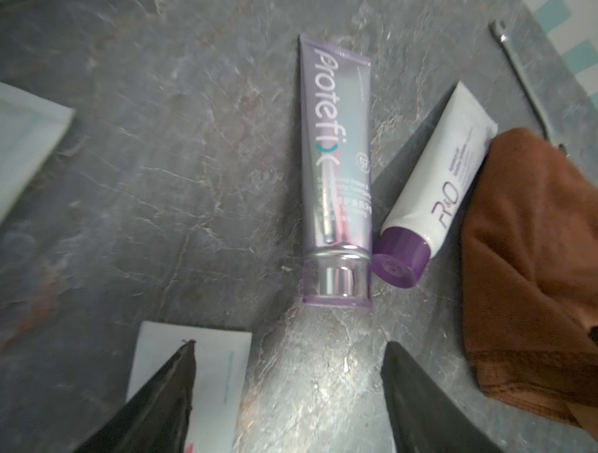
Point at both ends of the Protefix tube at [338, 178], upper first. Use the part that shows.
[331, 29] and [344, 307]
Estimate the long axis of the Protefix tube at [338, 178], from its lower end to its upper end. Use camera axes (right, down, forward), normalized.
[0.00, -0.97, 0.24]
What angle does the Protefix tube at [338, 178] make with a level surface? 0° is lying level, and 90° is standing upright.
3 degrees
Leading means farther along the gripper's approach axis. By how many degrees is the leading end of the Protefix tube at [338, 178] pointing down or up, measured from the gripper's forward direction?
48 degrees up
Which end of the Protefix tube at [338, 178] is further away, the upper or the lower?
upper
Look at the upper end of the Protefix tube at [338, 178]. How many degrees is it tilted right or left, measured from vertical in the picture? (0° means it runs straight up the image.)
3 degrees left
